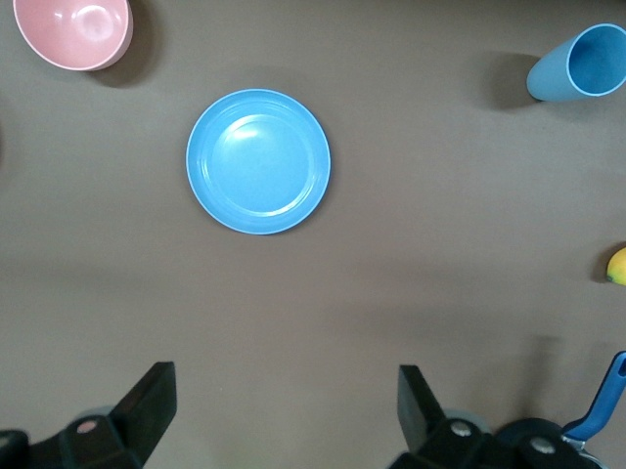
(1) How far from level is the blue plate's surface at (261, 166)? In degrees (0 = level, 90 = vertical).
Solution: 0 deg
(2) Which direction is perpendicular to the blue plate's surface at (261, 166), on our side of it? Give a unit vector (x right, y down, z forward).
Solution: [0.01, 0.18, -0.98]
